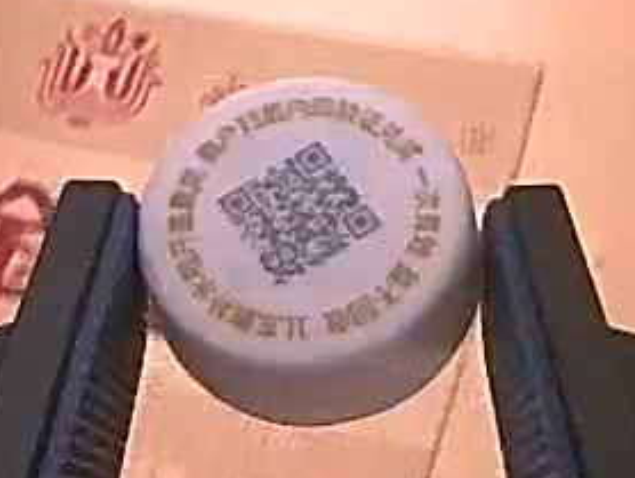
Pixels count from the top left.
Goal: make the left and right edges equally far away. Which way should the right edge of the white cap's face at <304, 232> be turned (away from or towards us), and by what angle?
turn it 7 degrees away from us

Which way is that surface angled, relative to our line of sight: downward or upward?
upward

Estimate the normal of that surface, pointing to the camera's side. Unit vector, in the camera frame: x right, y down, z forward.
(-0.10, -0.45, -0.89)

